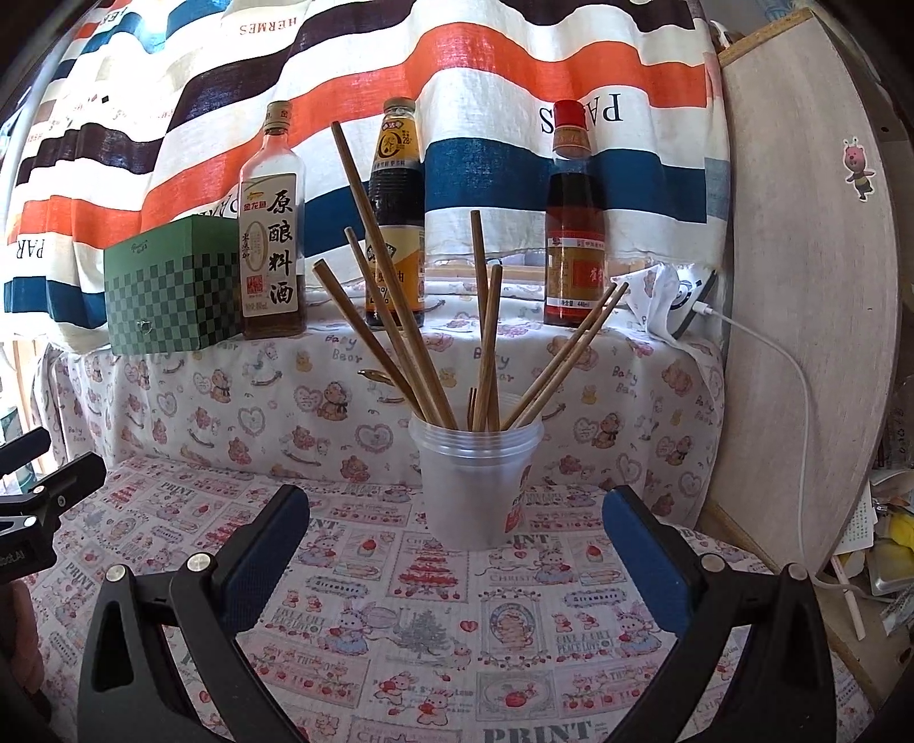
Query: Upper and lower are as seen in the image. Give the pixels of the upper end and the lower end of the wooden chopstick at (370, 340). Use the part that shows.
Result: (315, 262) and (426, 417)
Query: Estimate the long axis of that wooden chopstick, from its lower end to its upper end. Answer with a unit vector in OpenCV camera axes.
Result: x=-0.51, y=-0.78, z=-0.36
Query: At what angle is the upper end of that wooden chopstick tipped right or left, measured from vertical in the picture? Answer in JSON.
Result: {"direction": "left", "degrees": 36}
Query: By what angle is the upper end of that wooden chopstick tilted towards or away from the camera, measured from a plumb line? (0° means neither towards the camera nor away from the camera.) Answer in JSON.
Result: {"direction": "towards", "degrees": 2}
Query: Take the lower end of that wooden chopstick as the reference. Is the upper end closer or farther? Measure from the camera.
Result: Closer
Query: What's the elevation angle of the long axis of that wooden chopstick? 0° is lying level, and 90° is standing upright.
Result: 57 deg
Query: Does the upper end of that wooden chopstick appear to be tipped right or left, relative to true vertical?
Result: Left
